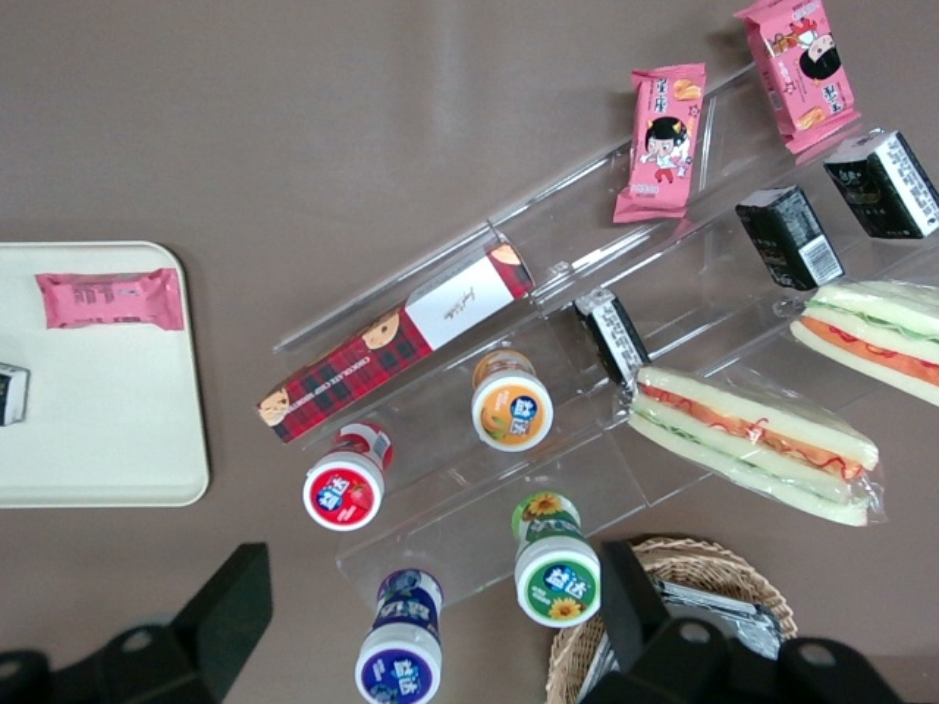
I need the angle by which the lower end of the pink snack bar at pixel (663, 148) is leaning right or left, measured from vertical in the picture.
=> left by 5°
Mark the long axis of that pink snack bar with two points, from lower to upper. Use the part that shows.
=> (656, 225) and (671, 65)
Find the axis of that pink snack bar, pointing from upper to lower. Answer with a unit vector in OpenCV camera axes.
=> x=-0.01, y=0.96, z=0.27
